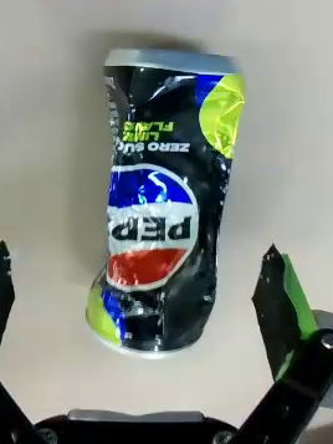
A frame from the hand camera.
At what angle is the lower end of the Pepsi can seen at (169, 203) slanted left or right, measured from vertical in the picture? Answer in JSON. {"direction": "left", "degrees": 7}
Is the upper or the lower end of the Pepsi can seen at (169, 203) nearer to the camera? upper
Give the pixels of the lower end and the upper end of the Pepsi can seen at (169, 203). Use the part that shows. (148, 354) and (184, 51)
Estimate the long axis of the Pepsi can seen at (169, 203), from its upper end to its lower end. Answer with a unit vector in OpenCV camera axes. (-0.11, 0.92, 0.37)
